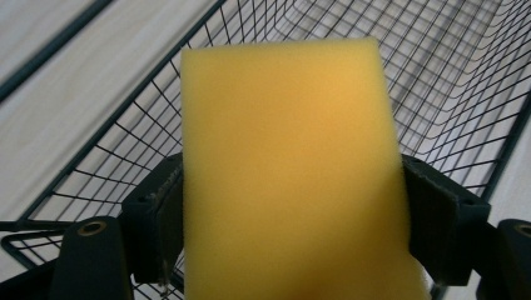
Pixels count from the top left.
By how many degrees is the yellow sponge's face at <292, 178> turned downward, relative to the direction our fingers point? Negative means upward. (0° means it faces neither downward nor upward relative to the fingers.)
-28

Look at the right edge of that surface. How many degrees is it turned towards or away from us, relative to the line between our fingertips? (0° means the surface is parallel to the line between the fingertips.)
away by 1 deg

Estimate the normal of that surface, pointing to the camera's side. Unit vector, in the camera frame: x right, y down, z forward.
[0.02, -0.18, -0.98]

